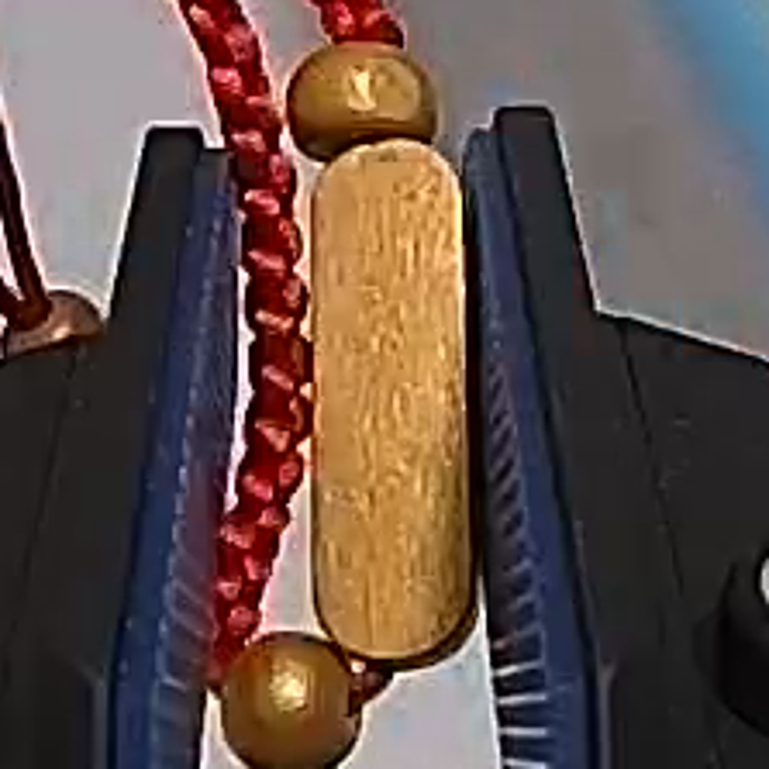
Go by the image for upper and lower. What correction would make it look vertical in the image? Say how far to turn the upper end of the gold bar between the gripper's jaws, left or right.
Turn it 4 degrees right
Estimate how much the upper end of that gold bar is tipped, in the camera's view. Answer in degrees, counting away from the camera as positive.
19
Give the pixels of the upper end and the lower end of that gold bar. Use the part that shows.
(375,143) and (413,666)
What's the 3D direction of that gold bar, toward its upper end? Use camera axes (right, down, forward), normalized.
(-0.07, -0.94, 0.34)
